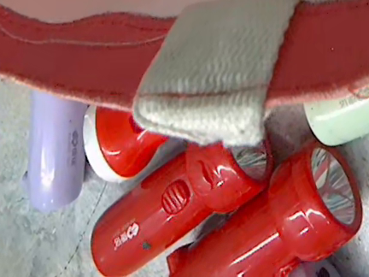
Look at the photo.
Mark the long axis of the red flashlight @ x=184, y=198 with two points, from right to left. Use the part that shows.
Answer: x=269, y=154 and x=90, y=247
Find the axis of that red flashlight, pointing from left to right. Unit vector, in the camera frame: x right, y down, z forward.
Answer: [0.76, -0.32, -0.57]
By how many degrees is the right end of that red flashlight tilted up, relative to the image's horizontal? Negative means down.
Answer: 28
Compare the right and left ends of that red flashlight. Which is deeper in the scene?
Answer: Left.
